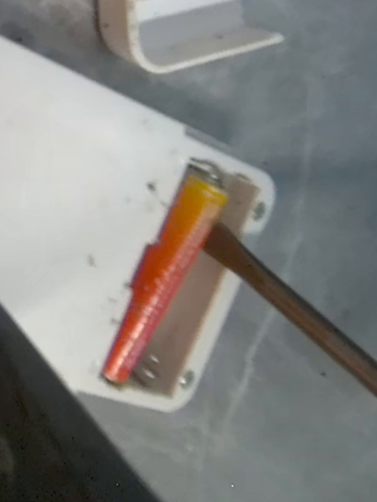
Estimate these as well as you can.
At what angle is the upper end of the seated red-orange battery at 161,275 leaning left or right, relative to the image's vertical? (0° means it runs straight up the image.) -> 26° right
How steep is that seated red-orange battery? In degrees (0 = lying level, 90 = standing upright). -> 1°
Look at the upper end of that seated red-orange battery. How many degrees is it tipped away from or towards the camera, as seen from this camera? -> 6° towards the camera
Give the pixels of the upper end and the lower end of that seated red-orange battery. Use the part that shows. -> 211,172 and 109,381
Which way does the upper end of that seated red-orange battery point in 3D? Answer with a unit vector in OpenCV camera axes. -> x=0.48, y=-0.88, z=-0.05
